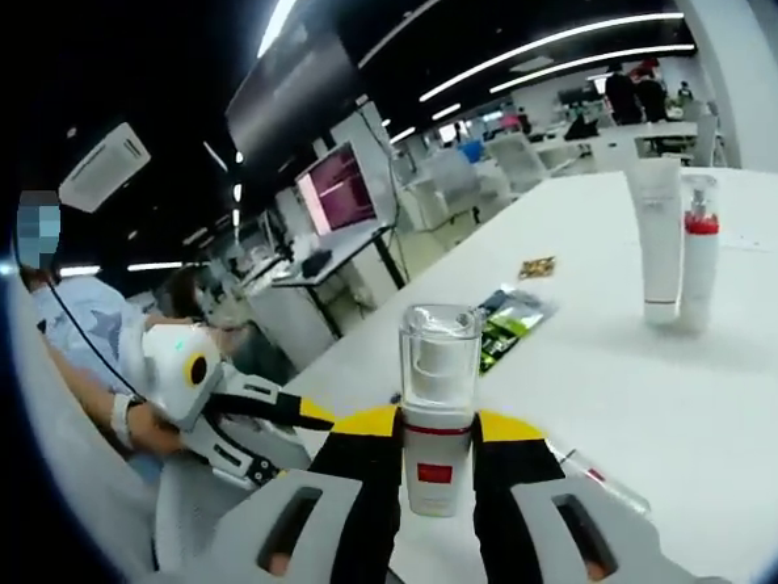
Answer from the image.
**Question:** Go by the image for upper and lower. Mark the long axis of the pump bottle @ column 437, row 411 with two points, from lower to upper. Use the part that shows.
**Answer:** column 431, row 516 and column 442, row 304

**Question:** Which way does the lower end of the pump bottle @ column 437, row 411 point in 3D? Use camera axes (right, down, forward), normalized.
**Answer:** (0.01, 0.96, 0.27)

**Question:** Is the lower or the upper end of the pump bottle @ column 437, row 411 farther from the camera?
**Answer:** The lower end.

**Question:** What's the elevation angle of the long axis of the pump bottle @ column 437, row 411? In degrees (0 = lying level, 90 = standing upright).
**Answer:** 63 degrees.

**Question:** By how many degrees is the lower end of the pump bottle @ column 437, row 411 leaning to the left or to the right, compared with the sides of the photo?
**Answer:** 3 degrees to the left.

